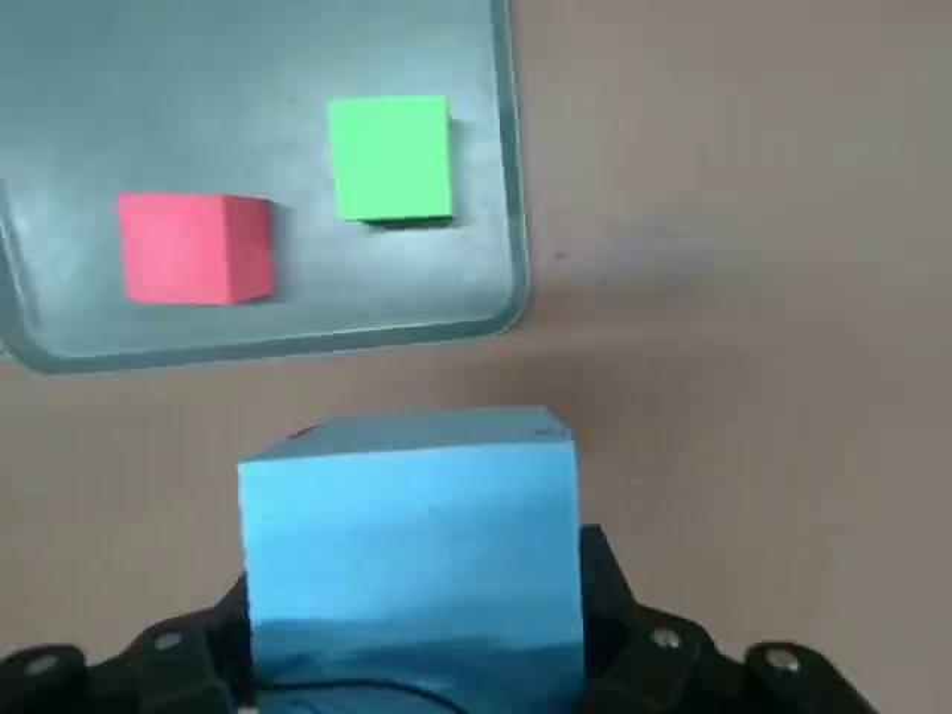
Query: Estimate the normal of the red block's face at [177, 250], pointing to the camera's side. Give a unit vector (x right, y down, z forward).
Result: [-0.05, 0.19, -0.98]
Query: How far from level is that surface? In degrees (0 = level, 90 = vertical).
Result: 2 deg.
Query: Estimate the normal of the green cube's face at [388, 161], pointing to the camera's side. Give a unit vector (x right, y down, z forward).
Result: [-0.03, 0.20, -0.98]
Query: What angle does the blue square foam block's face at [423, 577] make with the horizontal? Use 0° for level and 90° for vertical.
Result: 13 deg.
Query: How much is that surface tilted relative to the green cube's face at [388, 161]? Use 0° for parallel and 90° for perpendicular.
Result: 13 deg.
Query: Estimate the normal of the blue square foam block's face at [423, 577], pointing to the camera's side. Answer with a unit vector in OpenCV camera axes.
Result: [0.00, -0.02, -1.00]
